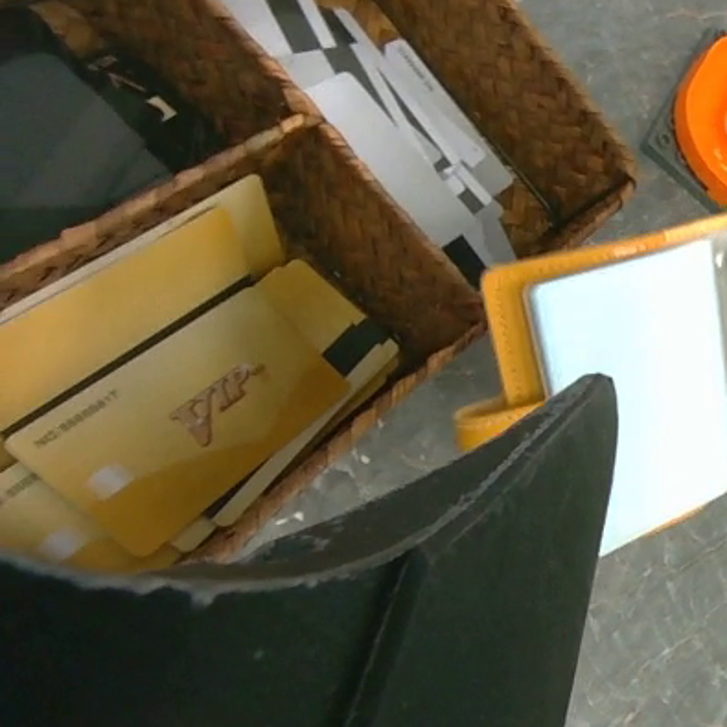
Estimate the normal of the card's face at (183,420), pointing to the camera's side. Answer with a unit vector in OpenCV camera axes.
[0.29, -0.21, -0.93]
